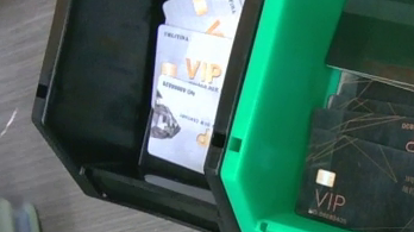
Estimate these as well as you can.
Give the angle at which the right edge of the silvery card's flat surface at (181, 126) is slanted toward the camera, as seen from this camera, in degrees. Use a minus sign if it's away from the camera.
37
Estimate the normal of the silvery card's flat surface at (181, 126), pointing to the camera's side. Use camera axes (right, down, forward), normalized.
x=-0.57, y=-0.04, z=-0.82
